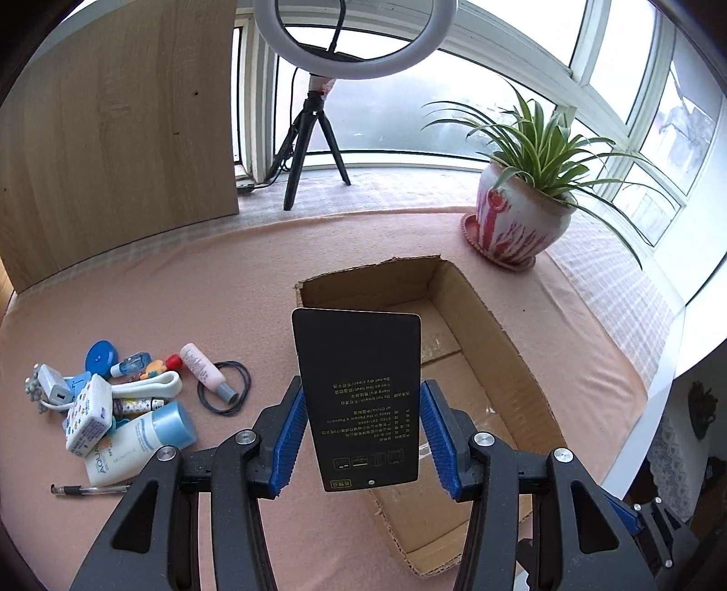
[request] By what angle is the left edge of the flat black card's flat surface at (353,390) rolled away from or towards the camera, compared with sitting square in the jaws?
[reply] towards by 11°
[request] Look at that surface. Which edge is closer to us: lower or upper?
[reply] upper
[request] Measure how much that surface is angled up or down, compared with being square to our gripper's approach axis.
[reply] down by 1°
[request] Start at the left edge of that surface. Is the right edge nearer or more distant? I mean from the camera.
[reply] more distant
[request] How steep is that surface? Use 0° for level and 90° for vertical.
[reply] 53°
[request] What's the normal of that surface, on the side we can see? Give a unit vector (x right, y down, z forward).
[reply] [0.19, 0.22, -0.96]
